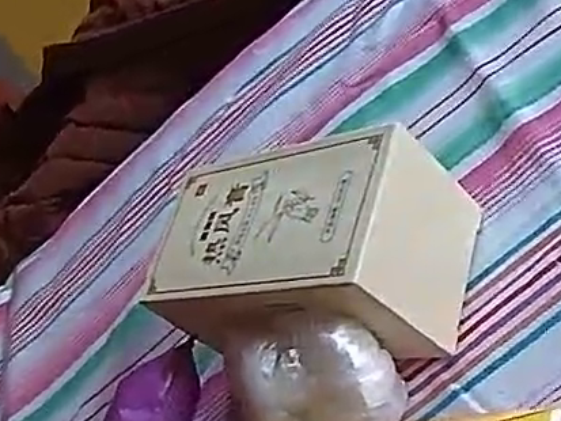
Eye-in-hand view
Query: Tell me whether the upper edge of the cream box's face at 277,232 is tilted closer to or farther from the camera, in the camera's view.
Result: Farther
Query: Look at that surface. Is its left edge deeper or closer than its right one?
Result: Deeper
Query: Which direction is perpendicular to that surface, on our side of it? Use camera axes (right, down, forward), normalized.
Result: x=-0.64, y=-0.51, z=-0.57
